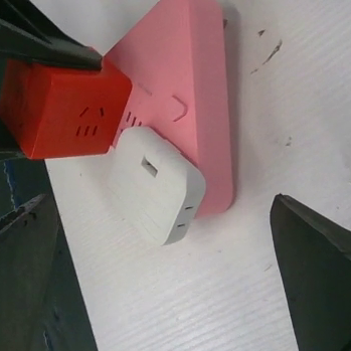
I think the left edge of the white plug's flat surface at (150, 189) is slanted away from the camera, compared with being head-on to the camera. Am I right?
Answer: yep
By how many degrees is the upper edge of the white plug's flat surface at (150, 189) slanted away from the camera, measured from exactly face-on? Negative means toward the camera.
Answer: -8
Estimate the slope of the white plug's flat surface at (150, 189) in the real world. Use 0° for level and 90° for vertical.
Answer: 9°
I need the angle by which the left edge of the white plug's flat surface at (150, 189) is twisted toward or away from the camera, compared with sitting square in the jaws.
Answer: away from the camera by 44°
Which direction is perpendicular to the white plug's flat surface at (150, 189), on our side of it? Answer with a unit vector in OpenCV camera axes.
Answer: x=-0.69, y=0.07, z=-0.72
